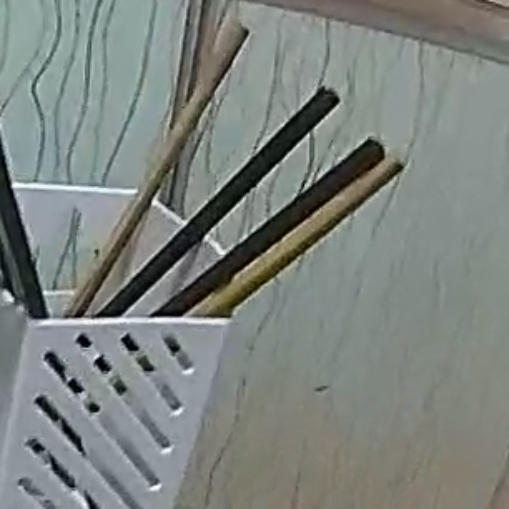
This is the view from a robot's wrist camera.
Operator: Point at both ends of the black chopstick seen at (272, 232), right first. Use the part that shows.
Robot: (382, 145) and (161, 318)
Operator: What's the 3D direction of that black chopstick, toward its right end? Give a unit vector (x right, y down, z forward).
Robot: x=0.76, y=-0.59, z=-0.27
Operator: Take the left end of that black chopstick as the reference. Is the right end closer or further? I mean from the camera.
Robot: Closer
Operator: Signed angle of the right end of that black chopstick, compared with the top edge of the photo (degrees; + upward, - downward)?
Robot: 38
